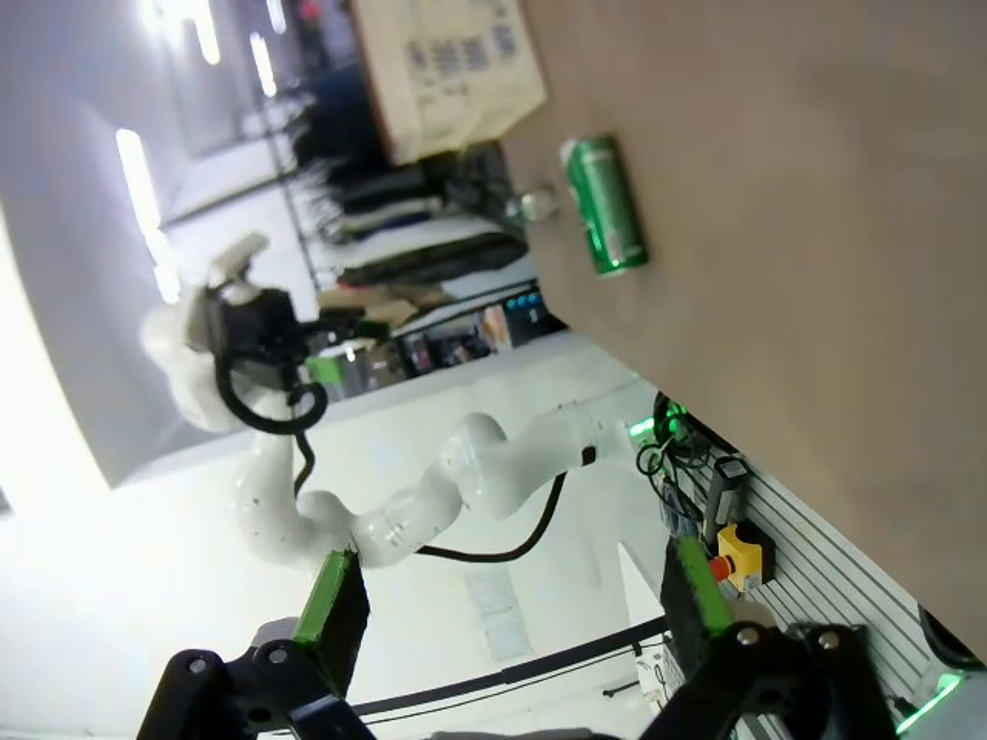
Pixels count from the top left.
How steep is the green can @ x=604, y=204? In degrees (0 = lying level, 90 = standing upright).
1°
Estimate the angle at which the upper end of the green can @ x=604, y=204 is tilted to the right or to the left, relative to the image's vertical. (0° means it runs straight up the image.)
to the left by 16°
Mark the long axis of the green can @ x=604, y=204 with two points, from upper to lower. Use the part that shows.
x=583, y=136 and x=623, y=273
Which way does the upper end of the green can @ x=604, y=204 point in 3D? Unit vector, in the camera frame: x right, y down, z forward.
(-0.29, -0.94, -0.20)
